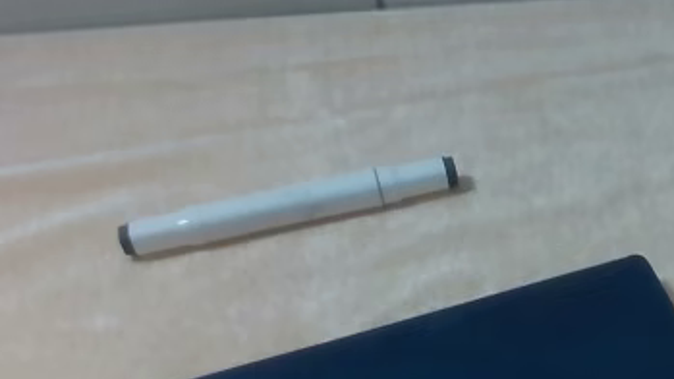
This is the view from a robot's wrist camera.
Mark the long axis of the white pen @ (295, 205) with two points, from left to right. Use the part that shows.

(120, 242) and (457, 170)

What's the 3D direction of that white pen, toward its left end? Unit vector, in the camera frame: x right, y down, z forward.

x=-0.97, y=0.23, z=0.02

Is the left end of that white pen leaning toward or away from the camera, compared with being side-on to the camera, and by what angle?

3° away from the camera.

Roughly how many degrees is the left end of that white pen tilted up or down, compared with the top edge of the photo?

12° down.

